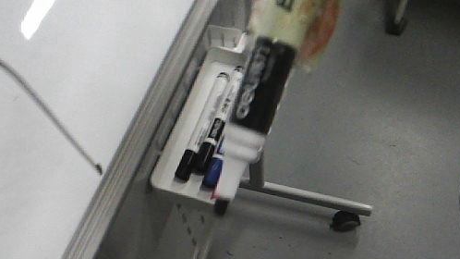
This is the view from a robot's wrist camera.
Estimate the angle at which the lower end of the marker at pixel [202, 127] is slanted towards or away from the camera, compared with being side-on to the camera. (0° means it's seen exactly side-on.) 33° towards.
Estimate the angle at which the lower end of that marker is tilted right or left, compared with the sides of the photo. 23° left.
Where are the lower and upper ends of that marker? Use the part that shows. [179, 179] and [224, 72]
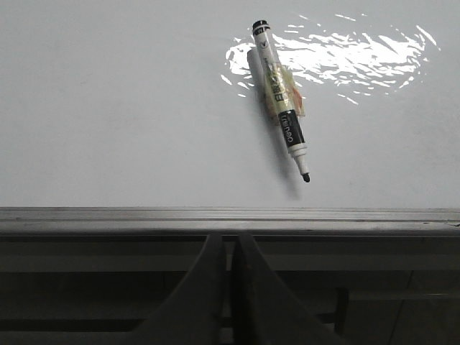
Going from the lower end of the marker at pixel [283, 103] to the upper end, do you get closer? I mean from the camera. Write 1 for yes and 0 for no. 0
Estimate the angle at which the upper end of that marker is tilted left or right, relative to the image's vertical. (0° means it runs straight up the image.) 17° left.
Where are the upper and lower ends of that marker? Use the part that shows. [258, 20] and [307, 182]
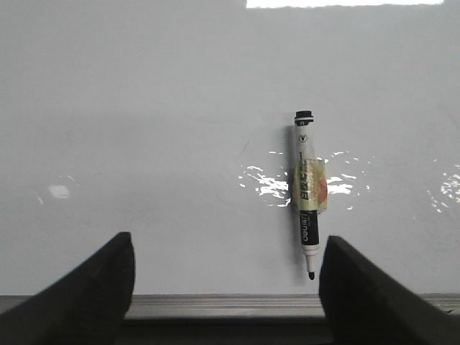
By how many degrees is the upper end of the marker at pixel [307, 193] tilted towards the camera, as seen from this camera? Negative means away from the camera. 4
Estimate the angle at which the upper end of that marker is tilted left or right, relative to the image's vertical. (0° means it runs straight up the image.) 3° left.
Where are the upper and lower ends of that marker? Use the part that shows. [303, 110] and [312, 279]
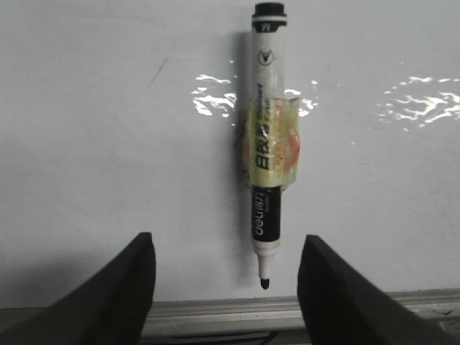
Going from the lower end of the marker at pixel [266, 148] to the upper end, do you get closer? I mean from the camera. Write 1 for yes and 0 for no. 1
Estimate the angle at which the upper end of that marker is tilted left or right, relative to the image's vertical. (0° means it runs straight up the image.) 0°.
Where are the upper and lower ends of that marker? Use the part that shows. [267, 3] and [265, 289]
